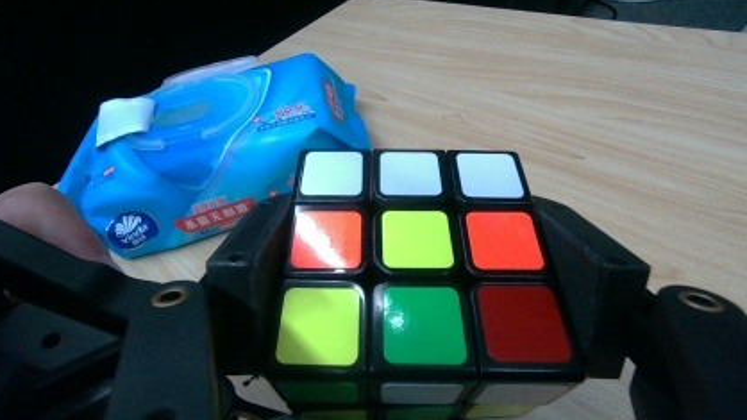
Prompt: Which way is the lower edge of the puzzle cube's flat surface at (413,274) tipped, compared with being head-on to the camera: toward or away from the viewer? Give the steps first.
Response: Normal (right, down, forward): x=0.01, y=-0.61, z=-0.79
Result: toward the viewer

